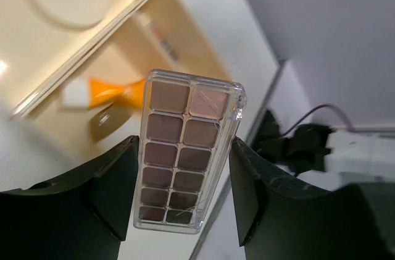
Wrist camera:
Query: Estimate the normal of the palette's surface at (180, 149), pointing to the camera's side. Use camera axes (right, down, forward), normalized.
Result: (0.04, 0.55, -0.83)
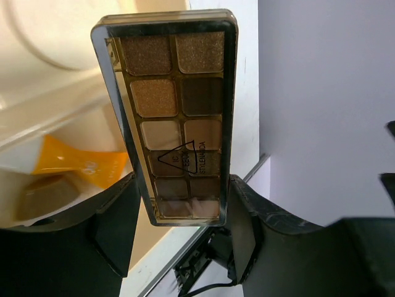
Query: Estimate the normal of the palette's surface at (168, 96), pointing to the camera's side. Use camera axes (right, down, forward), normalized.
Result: (-0.03, 0.65, -0.76)
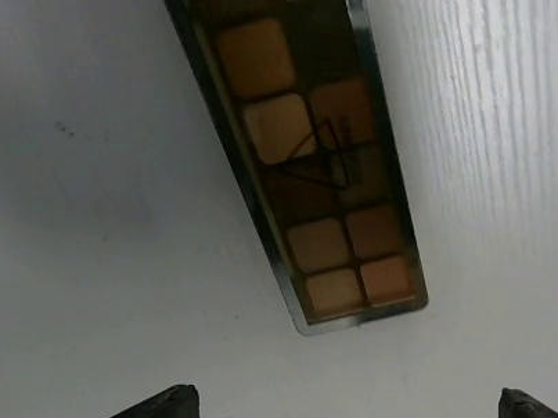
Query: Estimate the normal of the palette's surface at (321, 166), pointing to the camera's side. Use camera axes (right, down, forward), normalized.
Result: (-0.10, 0.40, -0.91)
